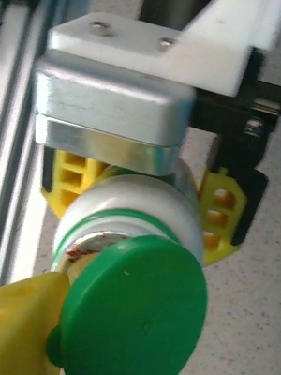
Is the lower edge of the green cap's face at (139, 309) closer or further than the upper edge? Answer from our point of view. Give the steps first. Normal (right, down, forward): [0.45, 0.28, -0.85]
Result: Further
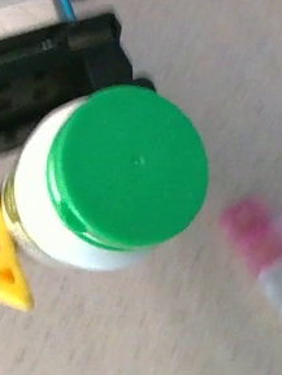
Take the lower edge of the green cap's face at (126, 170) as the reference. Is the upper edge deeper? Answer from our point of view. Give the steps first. Normal (right, down, forward): [0.29, -0.11, -0.95]
Result: Yes
